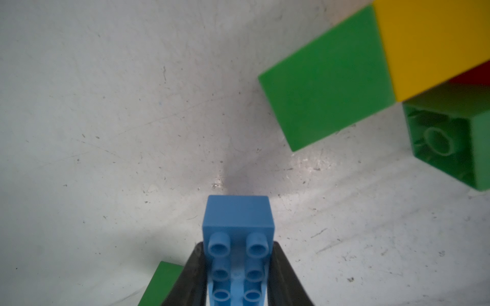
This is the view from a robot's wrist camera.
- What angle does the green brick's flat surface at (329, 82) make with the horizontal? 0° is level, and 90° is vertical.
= 1 deg.
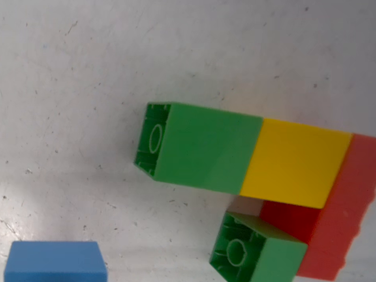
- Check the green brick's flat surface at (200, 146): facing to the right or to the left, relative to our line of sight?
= Right.
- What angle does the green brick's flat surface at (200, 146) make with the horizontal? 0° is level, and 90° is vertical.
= 1 deg.
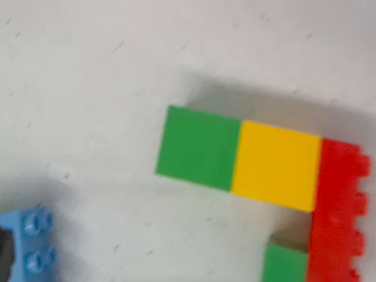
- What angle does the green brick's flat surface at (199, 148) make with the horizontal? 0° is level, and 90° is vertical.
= 0 deg.
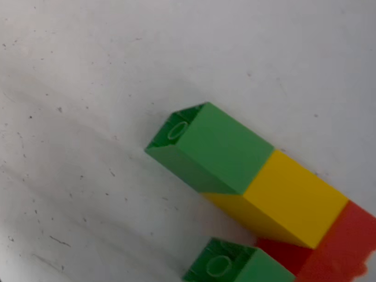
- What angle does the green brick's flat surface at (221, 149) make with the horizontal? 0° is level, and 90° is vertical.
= 1 deg.
